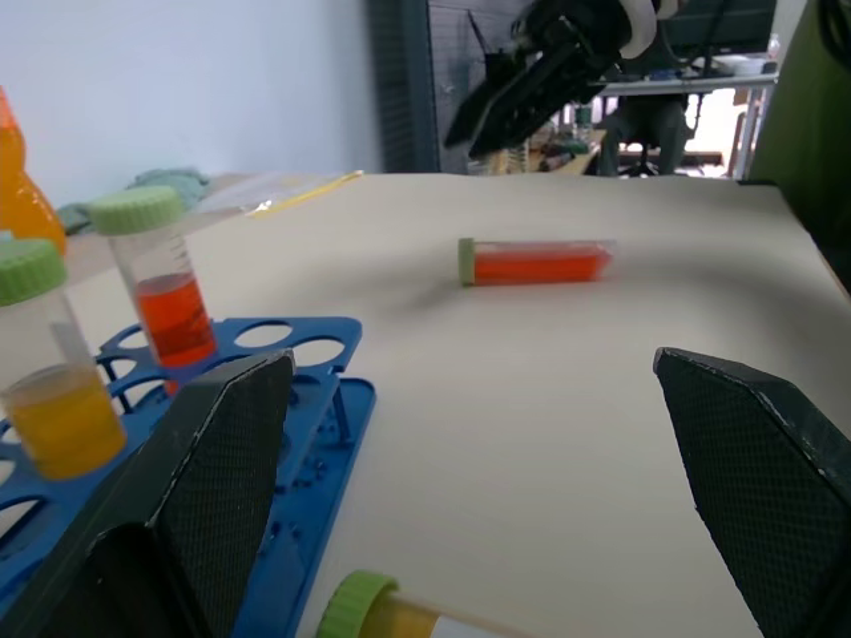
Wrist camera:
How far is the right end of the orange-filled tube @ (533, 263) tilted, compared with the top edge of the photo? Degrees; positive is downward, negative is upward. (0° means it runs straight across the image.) -1
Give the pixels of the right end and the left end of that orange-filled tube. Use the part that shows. (610, 261) and (459, 265)
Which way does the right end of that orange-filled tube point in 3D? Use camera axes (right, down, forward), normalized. [1.00, -0.02, -0.08]
